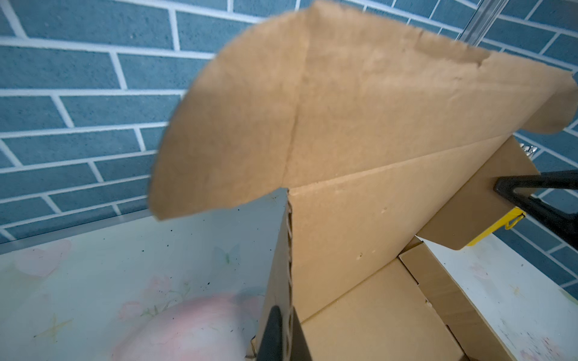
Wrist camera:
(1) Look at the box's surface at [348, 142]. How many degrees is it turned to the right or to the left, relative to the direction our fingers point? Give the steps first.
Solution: Normal (right, down, forward): [0.47, 0.63, -0.62]
Fingers: [-0.05, -0.38, 0.92]
Result: 28 degrees to the right
